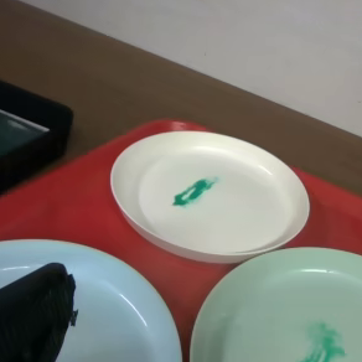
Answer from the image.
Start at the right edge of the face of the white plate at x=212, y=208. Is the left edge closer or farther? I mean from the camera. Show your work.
Normal (right, down, forward): x=0.15, y=-0.77, z=-0.62
Result: closer
